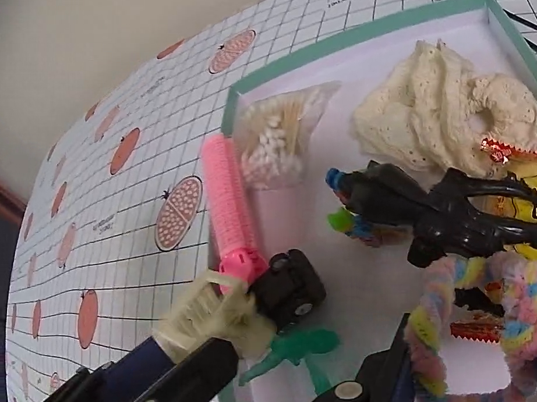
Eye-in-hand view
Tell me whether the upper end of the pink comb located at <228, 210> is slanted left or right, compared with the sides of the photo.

Left.

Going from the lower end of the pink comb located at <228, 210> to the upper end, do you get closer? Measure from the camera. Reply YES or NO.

NO

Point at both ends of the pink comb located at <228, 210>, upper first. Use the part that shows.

<216, 133> and <247, 284>

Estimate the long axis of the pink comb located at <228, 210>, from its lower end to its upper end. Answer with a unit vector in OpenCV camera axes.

x=-0.25, y=-0.88, z=0.41

